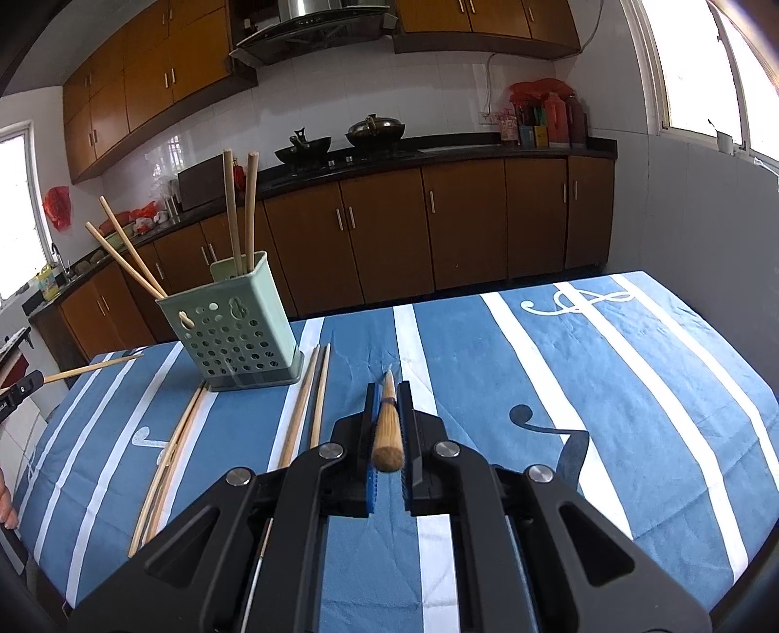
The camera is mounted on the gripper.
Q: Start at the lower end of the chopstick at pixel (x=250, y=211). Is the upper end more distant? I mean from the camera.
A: No.
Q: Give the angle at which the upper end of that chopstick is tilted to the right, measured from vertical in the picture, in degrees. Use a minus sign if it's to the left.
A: 2
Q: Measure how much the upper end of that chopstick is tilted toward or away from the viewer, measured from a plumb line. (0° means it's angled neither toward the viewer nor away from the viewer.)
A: Toward by 23°.
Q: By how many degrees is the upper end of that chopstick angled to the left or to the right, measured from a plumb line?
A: Right by 16°.
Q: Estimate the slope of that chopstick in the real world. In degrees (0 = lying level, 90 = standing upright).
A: 63°.
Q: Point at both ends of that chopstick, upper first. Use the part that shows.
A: (x=254, y=152) and (x=250, y=272)
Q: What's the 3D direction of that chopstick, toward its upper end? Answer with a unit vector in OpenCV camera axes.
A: [0.28, -0.67, -0.69]
